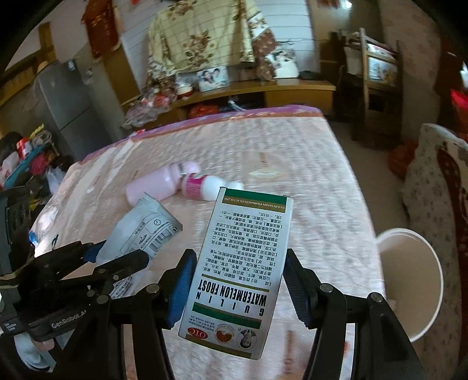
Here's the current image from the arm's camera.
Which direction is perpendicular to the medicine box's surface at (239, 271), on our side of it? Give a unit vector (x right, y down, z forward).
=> [-0.13, -0.47, -0.87]
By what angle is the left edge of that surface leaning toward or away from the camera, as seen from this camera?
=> away by 6 degrees
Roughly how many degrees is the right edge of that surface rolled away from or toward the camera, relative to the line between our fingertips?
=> toward by 7 degrees
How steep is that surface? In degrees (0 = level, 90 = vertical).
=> 18 degrees
